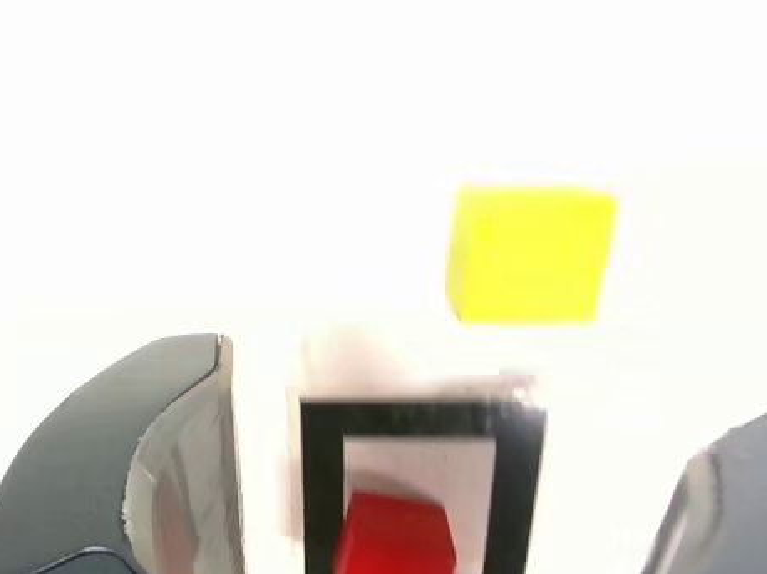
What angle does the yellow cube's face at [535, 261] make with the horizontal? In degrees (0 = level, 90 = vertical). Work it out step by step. Normal (right, down, forward): [0.02, 0.23, -0.97]
Up: [0.05, 0.23, -0.97]
Result: 2°.
